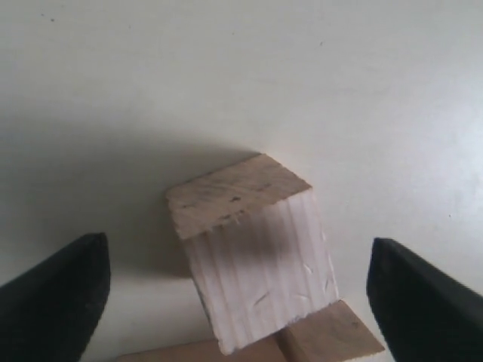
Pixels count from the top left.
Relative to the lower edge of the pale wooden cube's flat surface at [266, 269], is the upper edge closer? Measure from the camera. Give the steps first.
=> Normal (right, down, forward): (0.30, 0.30, -0.91)
Result: yes
